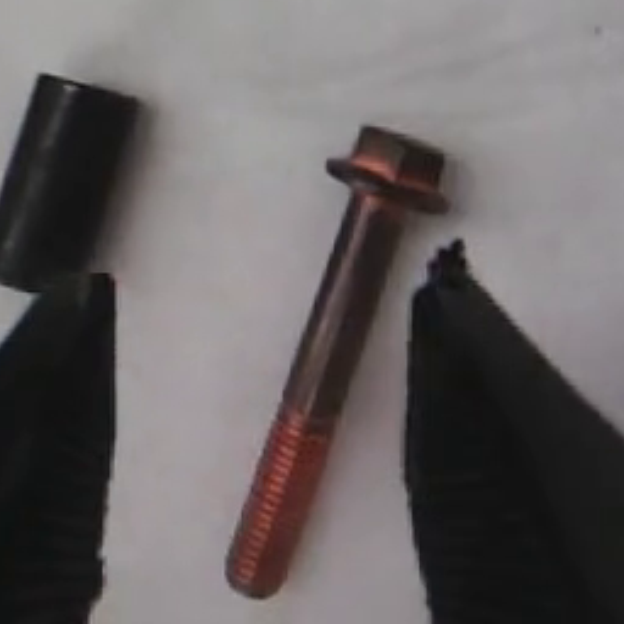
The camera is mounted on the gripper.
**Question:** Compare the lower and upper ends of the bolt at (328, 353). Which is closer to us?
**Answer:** The upper end

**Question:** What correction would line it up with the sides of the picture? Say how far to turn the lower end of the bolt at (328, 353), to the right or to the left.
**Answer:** Turn it 19° to the right

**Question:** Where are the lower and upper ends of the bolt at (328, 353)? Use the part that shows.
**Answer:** (244, 594) and (404, 137)

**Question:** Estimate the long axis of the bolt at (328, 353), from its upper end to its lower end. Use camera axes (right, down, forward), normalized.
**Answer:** (-0.34, 0.92, 0.17)

